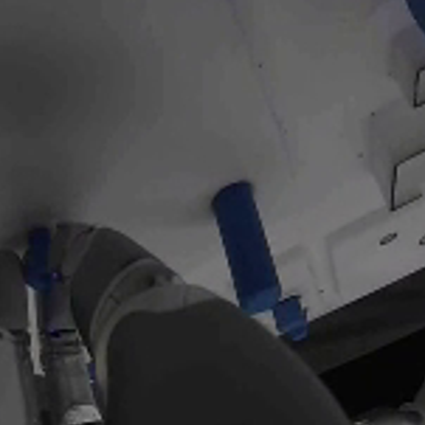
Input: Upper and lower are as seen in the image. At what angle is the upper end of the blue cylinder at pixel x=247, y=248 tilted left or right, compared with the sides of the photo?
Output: 17 deg left
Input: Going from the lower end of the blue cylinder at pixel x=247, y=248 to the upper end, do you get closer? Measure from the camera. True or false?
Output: False
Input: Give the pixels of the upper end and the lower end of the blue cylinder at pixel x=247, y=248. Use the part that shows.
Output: x=227, y=186 and x=266, y=311
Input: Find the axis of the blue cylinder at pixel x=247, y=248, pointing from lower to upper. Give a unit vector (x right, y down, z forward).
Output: (-0.31, -0.82, 0.47)
